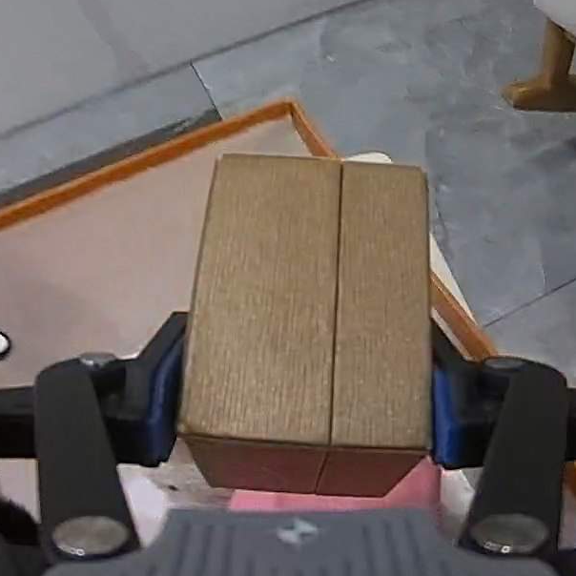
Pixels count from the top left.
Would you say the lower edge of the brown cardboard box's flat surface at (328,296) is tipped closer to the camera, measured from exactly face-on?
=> yes
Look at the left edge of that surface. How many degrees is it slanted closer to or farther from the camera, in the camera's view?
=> 4° closer
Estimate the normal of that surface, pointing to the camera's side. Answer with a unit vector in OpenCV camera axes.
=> [0.01, -0.48, -0.88]
